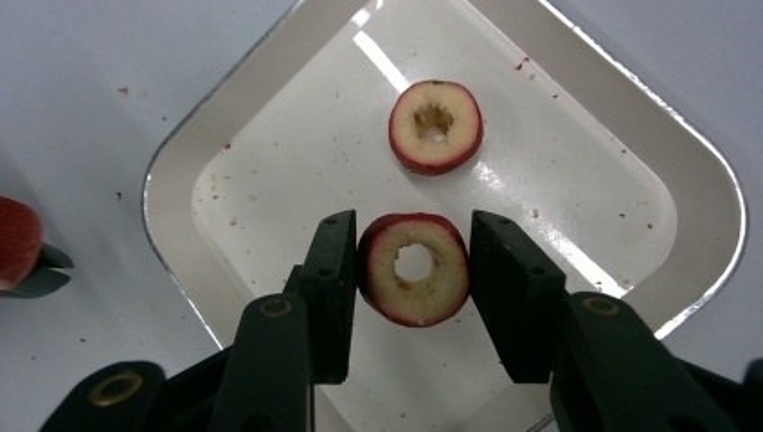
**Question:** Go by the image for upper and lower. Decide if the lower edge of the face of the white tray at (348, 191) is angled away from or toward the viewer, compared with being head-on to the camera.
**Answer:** toward

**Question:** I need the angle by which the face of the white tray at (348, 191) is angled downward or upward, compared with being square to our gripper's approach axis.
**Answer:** 22° up

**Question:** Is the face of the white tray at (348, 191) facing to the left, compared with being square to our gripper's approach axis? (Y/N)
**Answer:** Y

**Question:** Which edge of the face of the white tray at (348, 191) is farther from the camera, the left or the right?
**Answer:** left

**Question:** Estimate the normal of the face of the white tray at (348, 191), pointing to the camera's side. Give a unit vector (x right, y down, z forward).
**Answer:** (-0.24, -0.08, -0.97)

